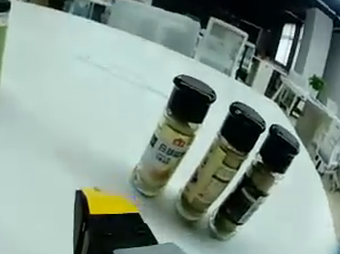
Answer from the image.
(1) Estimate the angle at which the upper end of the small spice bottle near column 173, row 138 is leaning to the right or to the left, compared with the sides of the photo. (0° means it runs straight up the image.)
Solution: 27° to the right.
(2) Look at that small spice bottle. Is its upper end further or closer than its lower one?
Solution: Closer.
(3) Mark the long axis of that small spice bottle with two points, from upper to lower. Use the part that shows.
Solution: column 198, row 80 and column 140, row 192
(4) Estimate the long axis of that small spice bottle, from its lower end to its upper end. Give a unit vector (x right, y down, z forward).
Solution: x=0.41, y=-0.83, z=-0.37
